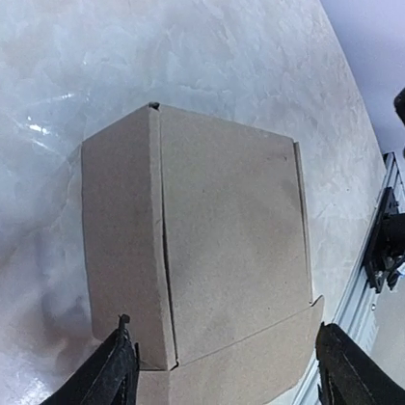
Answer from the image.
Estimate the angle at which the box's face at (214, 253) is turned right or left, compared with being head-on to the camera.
Right by 45 deg
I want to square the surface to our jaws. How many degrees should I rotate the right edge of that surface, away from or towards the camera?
Turn it towards the camera by 47 deg
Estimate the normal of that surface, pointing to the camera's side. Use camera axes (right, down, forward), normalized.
x=0.68, y=-0.09, z=-0.73
